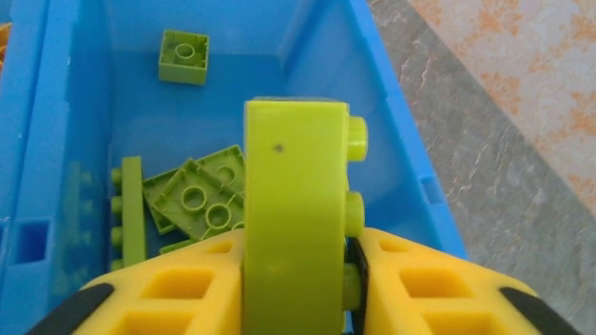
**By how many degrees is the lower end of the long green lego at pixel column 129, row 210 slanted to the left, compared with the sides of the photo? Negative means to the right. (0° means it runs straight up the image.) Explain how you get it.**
Ends: lower column 132, row 266; upper column 126, row 157
Result: -3

